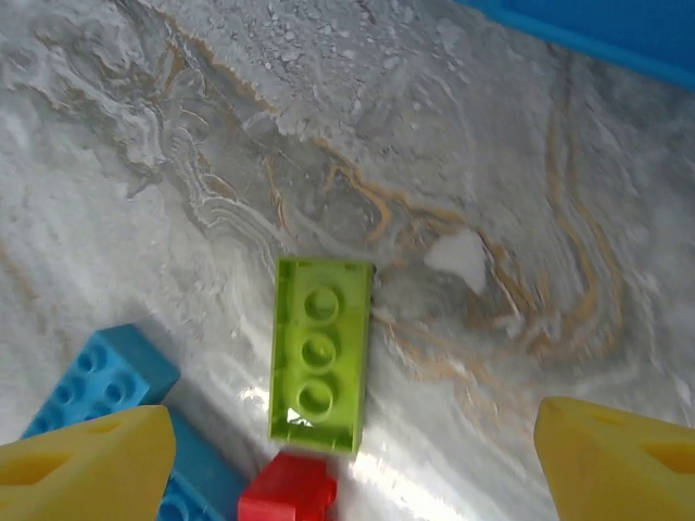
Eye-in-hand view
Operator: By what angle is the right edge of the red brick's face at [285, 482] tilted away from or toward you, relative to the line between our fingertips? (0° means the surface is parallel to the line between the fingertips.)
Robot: 3° away
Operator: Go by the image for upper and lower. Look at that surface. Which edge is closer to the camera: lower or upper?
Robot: Lower
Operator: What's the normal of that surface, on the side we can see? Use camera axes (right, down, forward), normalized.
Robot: [0.03, -1.00, -0.03]
